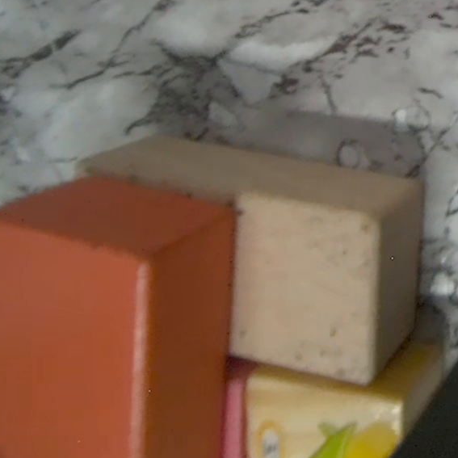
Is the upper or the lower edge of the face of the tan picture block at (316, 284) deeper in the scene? Lower.
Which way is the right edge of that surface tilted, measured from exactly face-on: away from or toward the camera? Toward.
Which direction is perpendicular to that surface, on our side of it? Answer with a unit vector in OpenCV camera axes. x=-0.67, y=0.38, z=-0.63
